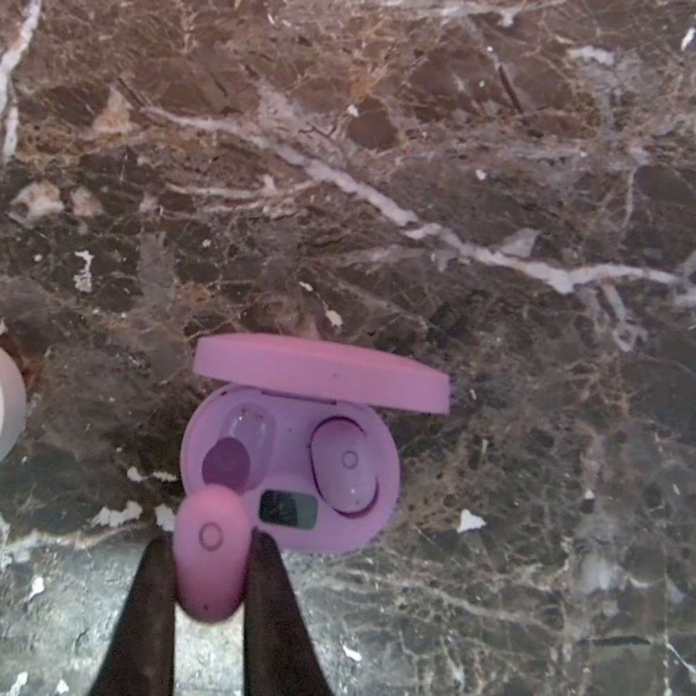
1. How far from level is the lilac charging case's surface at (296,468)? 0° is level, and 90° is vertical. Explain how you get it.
Normal (right, down, forward): [0.32, 0.00, -0.95]
Up: [0.31, -0.01, -0.95]
Result: 1°
